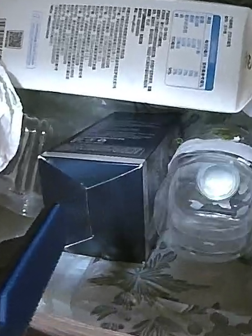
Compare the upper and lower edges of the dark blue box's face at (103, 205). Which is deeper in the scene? the lower edge
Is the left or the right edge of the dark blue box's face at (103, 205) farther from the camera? the left edge
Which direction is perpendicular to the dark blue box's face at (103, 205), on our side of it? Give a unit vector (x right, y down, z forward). (-0.29, 0.31, -0.90)
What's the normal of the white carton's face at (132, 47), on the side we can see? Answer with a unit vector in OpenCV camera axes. (-0.23, 0.21, -0.95)
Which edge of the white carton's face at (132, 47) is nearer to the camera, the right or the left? the right edge
